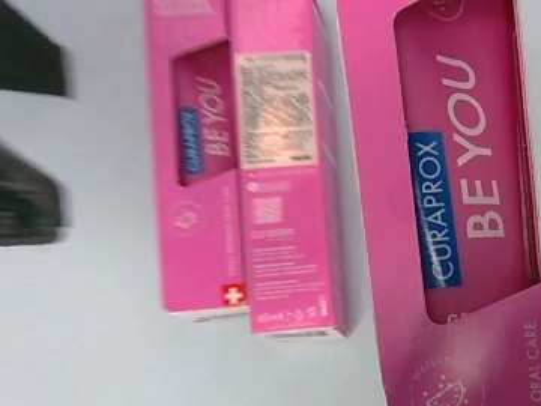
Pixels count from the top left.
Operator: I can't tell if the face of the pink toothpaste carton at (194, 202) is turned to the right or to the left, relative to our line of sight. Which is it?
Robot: Left
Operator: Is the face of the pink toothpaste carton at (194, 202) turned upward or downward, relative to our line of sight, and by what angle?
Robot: Up by 19°
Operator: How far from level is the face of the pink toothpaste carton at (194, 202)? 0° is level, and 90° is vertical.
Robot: 1°
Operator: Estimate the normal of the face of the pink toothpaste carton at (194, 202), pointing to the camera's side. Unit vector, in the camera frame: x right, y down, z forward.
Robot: x=-0.28, y=-0.32, z=-0.91
